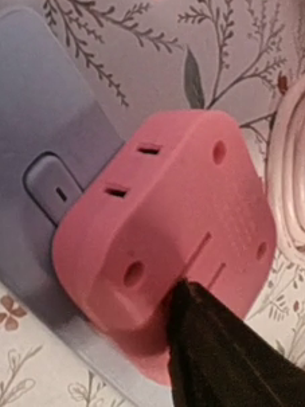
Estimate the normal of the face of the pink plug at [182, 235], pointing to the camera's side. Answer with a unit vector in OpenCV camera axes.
x=0.71, y=0.19, z=-0.67
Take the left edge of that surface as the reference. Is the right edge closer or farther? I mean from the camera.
farther
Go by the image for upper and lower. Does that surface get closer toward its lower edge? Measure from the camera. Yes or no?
no
